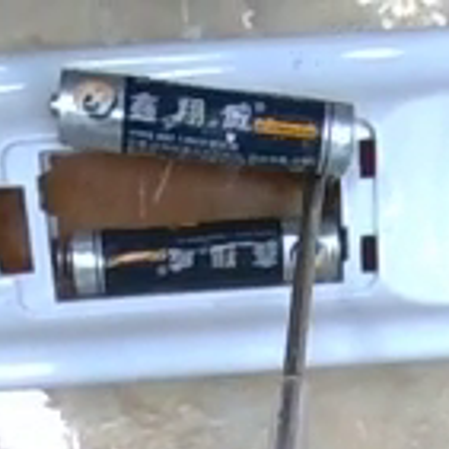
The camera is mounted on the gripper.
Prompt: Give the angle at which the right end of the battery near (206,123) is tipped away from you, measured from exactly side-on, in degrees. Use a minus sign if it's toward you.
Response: -1

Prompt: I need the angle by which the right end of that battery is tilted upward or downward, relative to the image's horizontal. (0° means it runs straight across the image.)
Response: 6° down

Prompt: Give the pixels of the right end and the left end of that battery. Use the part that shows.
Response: (357,140) and (52,108)

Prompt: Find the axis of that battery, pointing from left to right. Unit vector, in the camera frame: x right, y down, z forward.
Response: (1.00, 0.09, 0.00)

